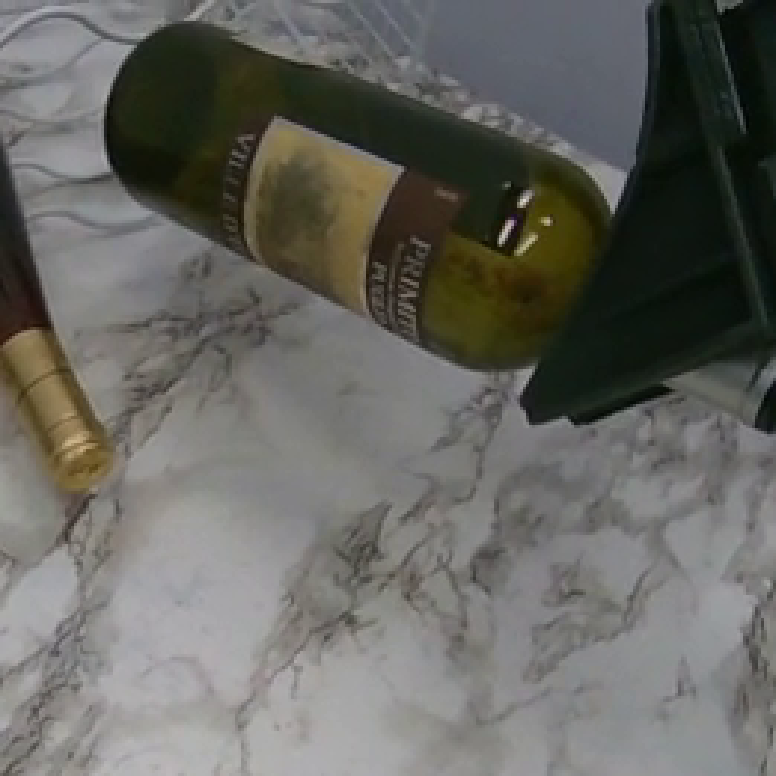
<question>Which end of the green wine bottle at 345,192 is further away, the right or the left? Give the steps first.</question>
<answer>Ends: right 573,301; left 114,83
Axis, left to right (right, down, forward): [0.79, 0.45, -0.43]
Result: left</answer>
